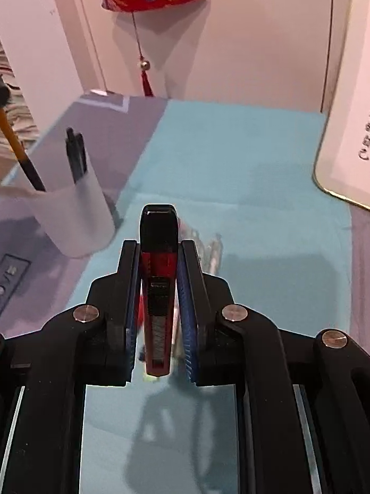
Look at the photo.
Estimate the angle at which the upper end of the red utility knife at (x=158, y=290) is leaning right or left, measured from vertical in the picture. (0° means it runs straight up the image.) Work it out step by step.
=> Ends: upper (x=157, y=204); lower (x=159, y=376)
Result: 1 degree left.
